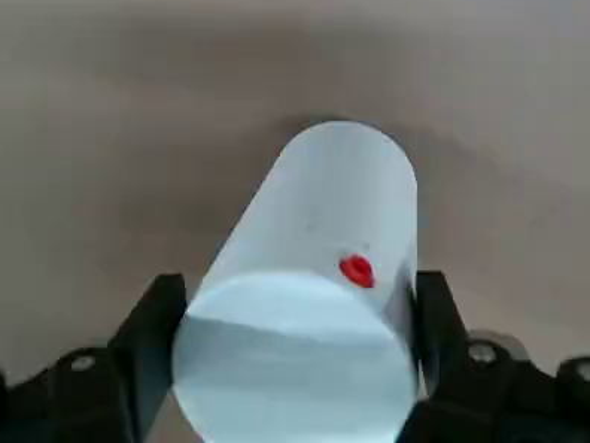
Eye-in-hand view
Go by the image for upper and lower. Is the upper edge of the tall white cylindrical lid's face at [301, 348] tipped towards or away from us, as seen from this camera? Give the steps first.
Normal (right, down, forward): x=-0.18, y=0.38, z=-0.90
Result: Towards
